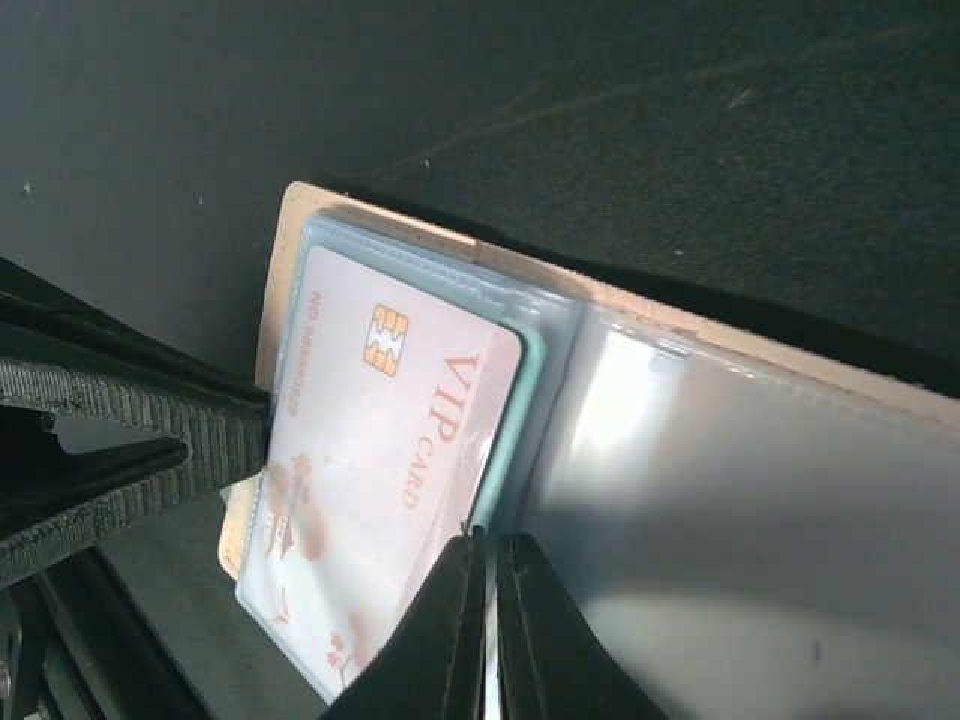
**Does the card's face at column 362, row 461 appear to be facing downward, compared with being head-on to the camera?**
Yes.

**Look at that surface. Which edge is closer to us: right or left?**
The right edge.

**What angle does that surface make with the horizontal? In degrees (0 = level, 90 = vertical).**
4 degrees.

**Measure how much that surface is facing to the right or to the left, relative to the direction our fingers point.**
36 degrees to the left.

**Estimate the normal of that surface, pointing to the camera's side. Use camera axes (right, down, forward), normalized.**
[-0.57, 0.07, -0.82]

